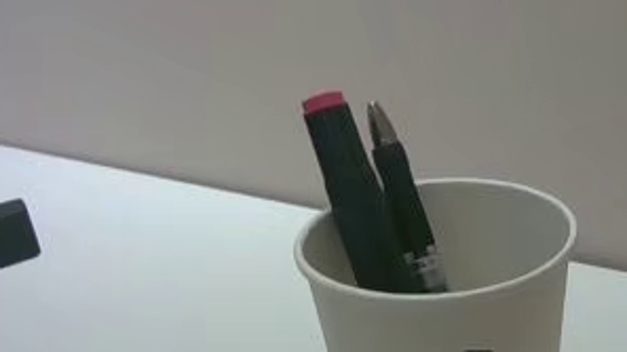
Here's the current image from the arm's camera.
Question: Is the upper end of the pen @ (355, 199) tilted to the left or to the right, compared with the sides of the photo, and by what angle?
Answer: left by 19 deg

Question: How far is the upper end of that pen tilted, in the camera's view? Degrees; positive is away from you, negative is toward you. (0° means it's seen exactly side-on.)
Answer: 1

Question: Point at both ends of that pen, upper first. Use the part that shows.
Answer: (320, 95) and (390, 300)

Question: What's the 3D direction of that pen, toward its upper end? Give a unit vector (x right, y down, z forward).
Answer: x=-0.30, y=-0.95, z=0.05

